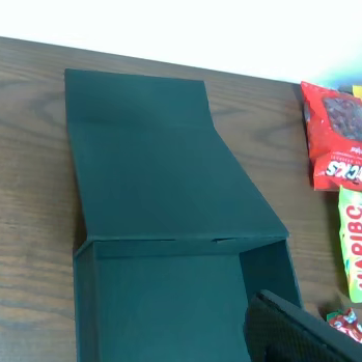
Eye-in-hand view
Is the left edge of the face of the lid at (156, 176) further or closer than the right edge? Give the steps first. Normal (right, down, forward): (0.34, -0.72, -0.60)
Result: closer
